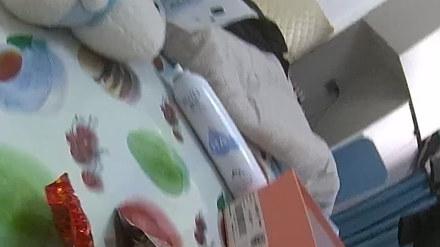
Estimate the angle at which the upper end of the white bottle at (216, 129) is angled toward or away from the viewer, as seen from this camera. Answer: Away from the viewer by 2 deg.
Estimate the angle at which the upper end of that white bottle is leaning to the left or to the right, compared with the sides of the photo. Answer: To the left by 33 deg.
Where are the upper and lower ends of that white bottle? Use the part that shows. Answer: (173, 68) and (254, 192)
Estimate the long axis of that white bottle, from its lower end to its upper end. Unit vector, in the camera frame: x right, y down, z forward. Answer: (-0.56, -0.83, 0.04)
